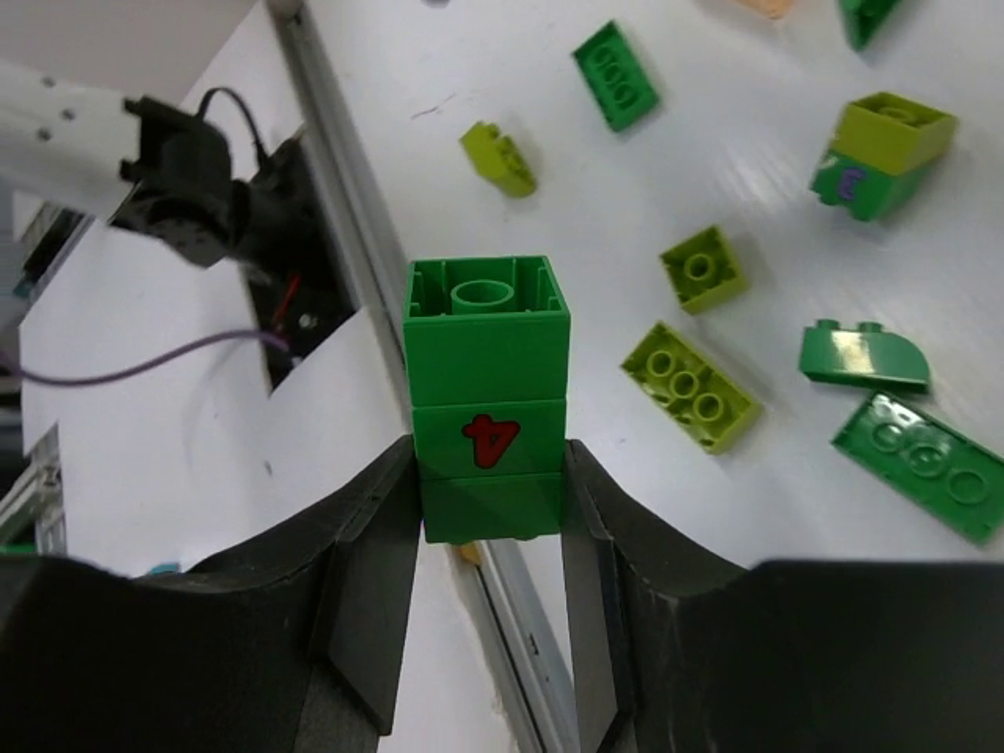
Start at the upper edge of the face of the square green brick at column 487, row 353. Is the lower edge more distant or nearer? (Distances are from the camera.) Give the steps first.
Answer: Normal (right, down, forward): [0.08, 0.50, -0.86]
Result: more distant
